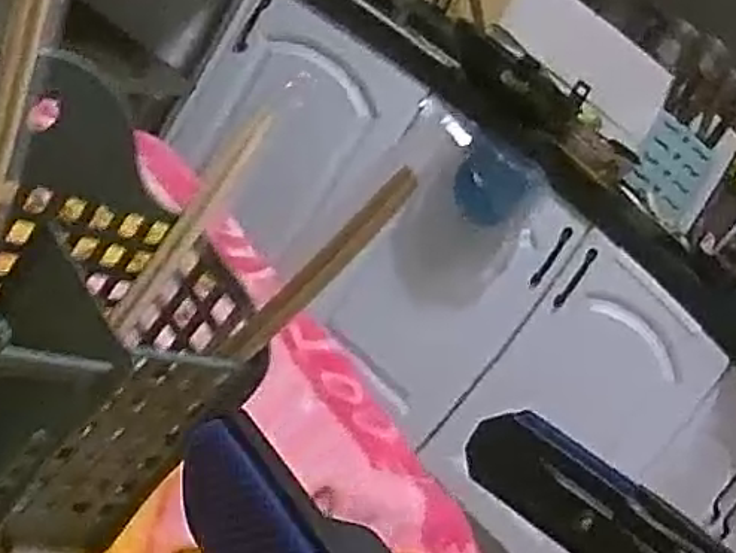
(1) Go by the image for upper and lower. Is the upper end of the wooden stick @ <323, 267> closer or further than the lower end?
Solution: closer
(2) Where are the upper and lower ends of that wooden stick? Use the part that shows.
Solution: <413, 172> and <228, 359>
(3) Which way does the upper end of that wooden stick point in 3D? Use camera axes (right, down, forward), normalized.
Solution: [0.73, -0.67, -0.13]
